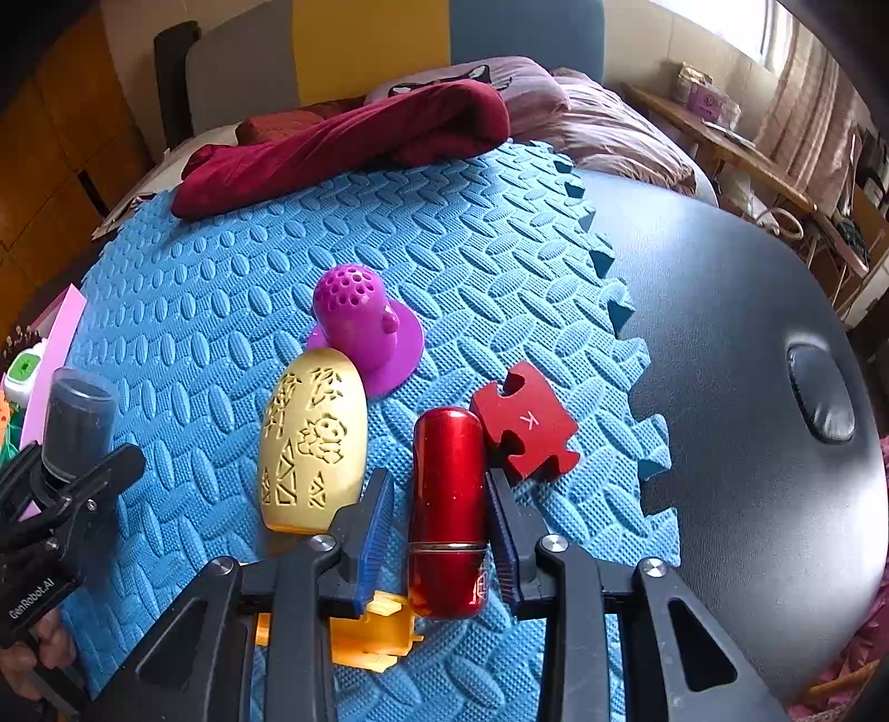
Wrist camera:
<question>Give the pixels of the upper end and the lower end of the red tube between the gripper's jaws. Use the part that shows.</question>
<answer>449,406 and 446,619</answer>
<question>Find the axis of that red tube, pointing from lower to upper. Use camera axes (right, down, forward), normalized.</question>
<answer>x=0.01, y=-0.87, z=0.50</answer>
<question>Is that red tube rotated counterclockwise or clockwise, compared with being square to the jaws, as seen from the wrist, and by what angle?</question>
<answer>Clockwise by 1 degree</answer>
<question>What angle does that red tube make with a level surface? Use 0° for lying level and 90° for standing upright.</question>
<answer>2 degrees</answer>
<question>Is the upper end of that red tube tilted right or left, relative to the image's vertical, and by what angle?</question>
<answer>Right by 1 degree</answer>
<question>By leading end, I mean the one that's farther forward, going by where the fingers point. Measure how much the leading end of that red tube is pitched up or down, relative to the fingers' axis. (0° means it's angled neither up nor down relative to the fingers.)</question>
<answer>Up by 50 degrees</answer>
